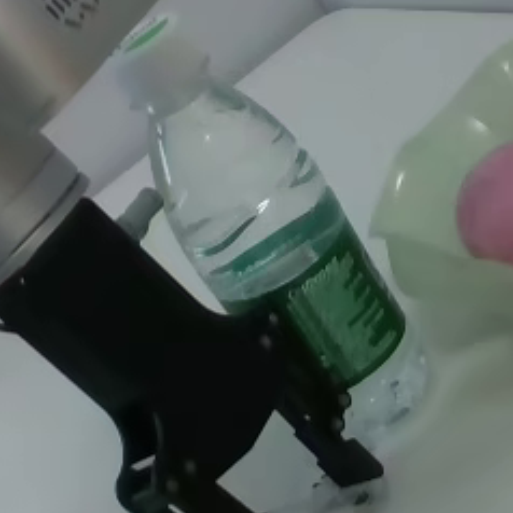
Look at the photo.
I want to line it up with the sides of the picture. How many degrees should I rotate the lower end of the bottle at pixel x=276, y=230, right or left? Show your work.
Ends: lower x=419, y=411; upper x=125, y=39
Result: turn it left by 38°
